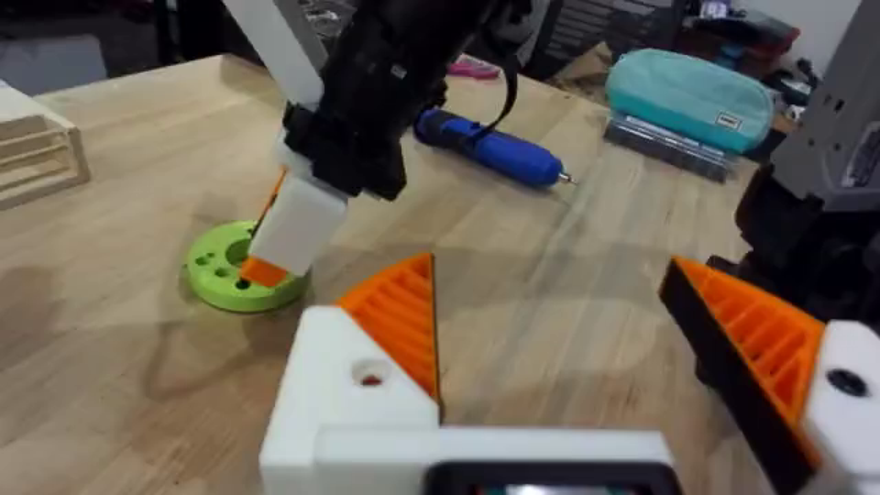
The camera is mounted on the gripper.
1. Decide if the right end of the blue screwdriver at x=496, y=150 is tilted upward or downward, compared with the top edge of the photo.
Downward.
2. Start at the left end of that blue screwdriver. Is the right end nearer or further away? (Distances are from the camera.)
Nearer.
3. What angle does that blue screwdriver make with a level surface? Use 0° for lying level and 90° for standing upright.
3 degrees.
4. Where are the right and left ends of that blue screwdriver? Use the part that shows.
x=576, y=181 and x=417, y=118
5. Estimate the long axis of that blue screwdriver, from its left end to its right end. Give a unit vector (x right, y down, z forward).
(0.84, 0.42, -0.34)
